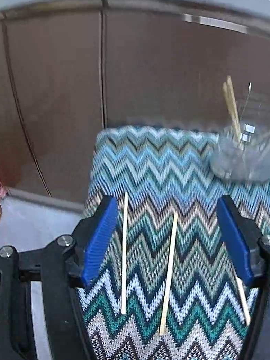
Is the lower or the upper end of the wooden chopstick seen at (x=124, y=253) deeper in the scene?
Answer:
the upper end
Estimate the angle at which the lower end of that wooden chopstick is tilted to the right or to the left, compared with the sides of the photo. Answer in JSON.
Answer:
{"direction": "left", "degrees": 1}
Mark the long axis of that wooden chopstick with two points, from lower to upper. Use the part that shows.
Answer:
(x=124, y=314) and (x=126, y=191)
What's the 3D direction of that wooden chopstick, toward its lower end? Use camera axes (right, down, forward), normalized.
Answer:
x=-0.03, y=0.79, z=-0.61
